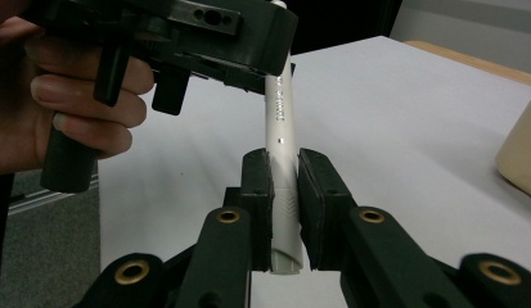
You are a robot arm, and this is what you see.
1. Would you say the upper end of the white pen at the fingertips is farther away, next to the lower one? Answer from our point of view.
yes
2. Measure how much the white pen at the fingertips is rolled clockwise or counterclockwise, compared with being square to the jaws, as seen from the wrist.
CCW by 1°
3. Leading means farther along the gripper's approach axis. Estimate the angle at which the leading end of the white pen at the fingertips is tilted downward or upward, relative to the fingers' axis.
up by 48°
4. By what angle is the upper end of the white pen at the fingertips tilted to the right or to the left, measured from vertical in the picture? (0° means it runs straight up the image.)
left by 3°
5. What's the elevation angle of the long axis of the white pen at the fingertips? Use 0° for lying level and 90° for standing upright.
28°
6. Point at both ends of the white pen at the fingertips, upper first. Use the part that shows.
(277, 56) and (289, 273)
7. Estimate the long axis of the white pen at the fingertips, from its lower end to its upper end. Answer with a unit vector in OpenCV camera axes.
[-0.03, -0.91, 0.40]
